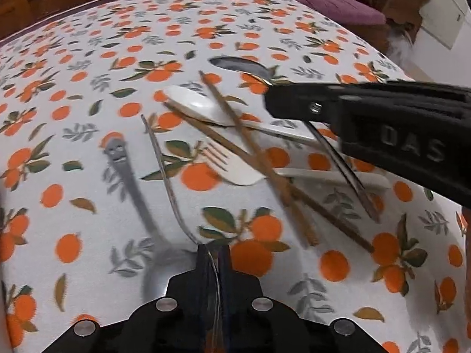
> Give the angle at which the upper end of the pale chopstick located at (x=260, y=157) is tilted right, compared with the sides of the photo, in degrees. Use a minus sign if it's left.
-34
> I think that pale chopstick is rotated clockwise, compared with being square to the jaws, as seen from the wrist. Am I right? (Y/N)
N
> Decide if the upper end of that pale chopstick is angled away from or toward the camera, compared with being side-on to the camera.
Away from the camera.
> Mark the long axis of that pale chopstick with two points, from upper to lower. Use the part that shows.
(x=199, y=71) and (x=316, y=245)
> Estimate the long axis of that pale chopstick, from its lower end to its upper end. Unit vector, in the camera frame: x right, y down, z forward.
x=-0.44, y=-0.77, z=0.47
